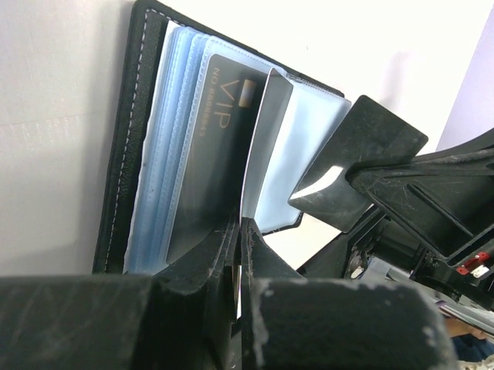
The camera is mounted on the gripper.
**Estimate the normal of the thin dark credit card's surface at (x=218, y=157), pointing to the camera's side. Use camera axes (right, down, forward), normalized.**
x=0.74, y=0.36, z=-0.57

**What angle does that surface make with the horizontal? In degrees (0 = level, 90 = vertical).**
2°

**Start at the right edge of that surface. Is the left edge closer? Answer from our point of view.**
Yes

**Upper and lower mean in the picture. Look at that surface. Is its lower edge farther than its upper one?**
Yes

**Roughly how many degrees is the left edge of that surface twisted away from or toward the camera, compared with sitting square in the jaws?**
Toward the camera by 49°

